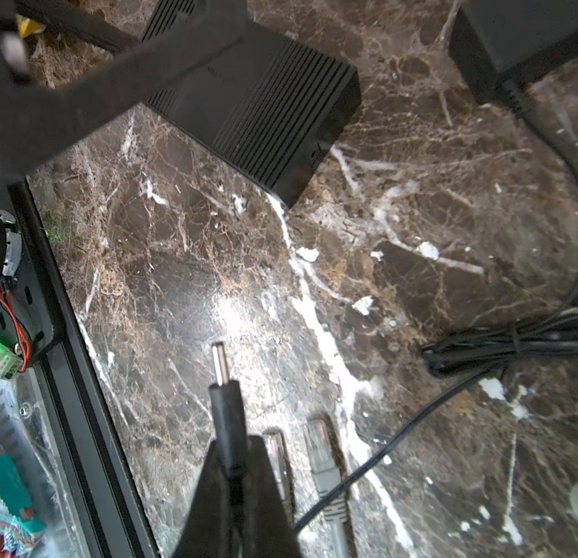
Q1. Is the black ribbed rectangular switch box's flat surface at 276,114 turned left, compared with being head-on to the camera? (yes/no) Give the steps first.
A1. Normal (right, down, forward): [-0.27, -0.08, -0.96]
Result: Yes

